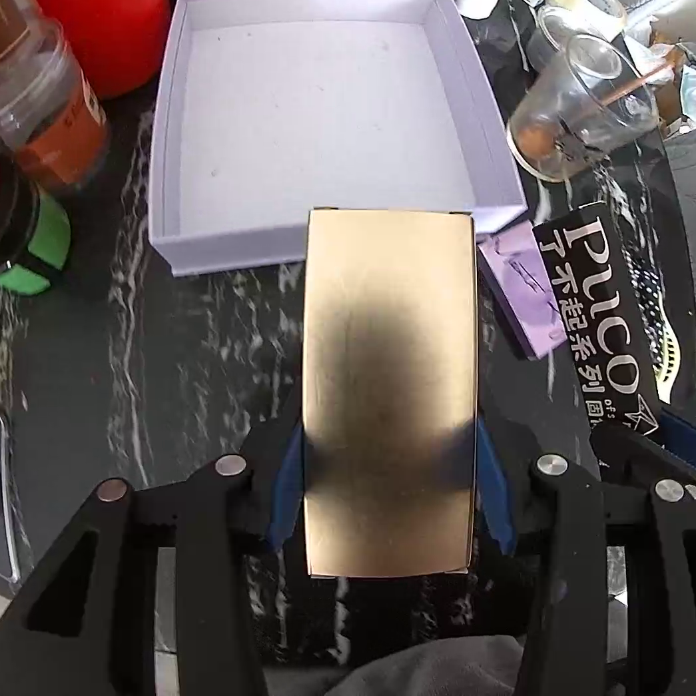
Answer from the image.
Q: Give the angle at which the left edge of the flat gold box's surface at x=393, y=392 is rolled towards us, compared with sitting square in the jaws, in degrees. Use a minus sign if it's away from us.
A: 5
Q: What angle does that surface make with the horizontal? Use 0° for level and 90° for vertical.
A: 9 degrees
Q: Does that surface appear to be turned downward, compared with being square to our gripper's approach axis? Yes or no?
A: no
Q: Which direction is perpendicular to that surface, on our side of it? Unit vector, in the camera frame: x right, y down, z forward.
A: (0.01, 0.03, -1.00)
